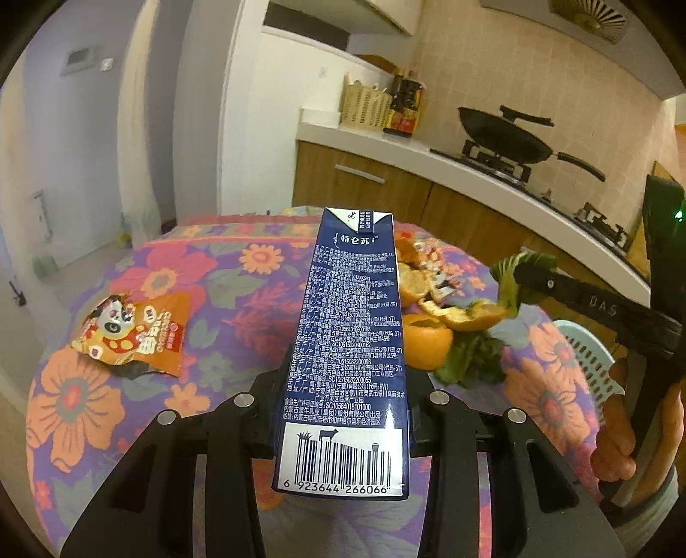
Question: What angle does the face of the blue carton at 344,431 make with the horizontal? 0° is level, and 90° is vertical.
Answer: 12 degrees.

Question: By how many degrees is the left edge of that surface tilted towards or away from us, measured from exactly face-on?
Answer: Away from us by 1 degree.

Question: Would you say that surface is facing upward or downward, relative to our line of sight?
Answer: Upward.

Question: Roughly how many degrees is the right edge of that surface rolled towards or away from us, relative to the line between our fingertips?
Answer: Towards us by 2 degrees.

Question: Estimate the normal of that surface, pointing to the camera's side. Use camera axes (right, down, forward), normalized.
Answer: [-0.02, -0.72, -0.69]

